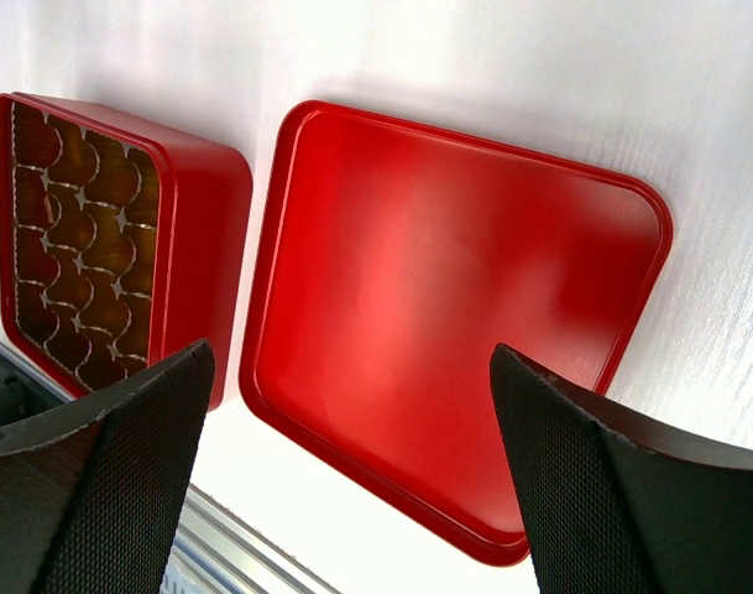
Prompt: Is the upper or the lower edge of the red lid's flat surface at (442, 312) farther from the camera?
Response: lower

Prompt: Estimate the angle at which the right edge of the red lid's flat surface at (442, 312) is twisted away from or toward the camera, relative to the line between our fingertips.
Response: toward by 33°

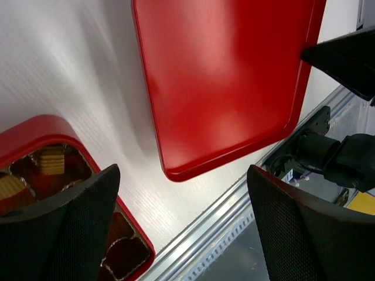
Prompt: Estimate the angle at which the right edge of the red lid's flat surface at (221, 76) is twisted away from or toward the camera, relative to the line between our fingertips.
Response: away by 25°

